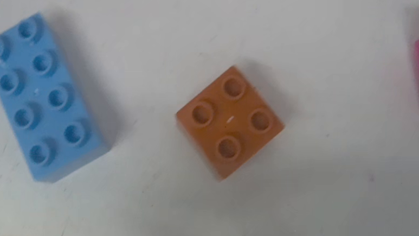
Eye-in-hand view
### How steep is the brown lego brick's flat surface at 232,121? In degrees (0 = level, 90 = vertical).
6 degrees

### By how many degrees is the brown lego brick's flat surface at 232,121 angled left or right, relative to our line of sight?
16 degrees right

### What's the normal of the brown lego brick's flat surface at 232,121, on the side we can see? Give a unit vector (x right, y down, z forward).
[0.21, -0.23, -0.95]

